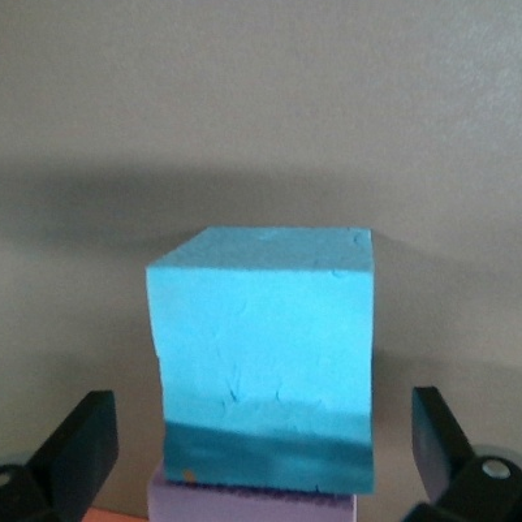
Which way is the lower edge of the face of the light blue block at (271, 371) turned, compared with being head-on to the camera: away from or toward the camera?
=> away
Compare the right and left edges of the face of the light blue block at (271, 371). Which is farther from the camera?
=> the left edge
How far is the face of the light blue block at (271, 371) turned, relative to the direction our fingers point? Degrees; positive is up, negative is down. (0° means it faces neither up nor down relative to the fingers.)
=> -1
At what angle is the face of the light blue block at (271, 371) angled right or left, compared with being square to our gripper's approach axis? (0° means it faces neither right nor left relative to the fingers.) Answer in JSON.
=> {"direction": "left", "degrees": 7}
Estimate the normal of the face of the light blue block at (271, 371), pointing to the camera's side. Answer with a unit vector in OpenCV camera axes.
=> x=-0.18, y=0.23, z=-0.96
